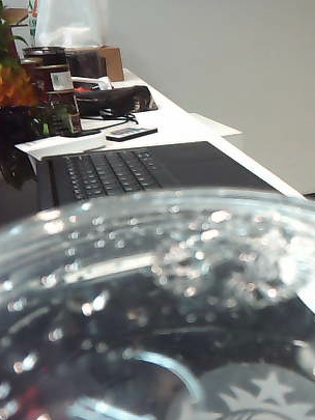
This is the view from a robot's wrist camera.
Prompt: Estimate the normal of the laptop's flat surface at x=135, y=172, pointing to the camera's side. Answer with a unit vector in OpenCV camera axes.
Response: x=-0.09, y=-0.93, z=-0.36

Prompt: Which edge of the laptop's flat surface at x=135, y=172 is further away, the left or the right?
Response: left

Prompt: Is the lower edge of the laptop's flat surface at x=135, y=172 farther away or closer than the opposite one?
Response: closer

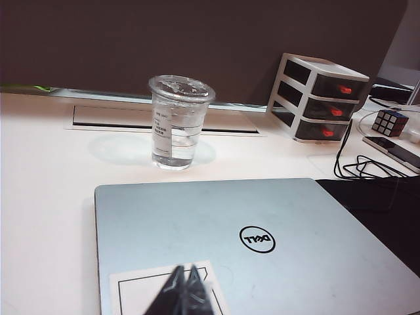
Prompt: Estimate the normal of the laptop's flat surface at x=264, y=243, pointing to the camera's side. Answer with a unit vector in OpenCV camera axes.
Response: x=0.20, y=-0.86, z=-0.46

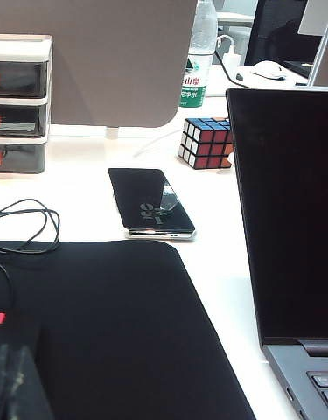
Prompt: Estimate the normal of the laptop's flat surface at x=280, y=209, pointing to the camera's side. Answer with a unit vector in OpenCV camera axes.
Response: x=0.18, y=-0.20, z=-0.96

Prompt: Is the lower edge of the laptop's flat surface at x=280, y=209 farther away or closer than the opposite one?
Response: closer

